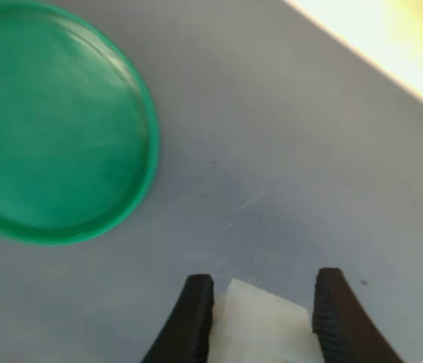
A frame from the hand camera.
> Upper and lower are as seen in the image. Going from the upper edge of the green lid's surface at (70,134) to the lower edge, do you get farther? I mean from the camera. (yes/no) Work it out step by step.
Normal (right, down, forward): x=-0.02, y=0.27, z=-0.96
Result: yes
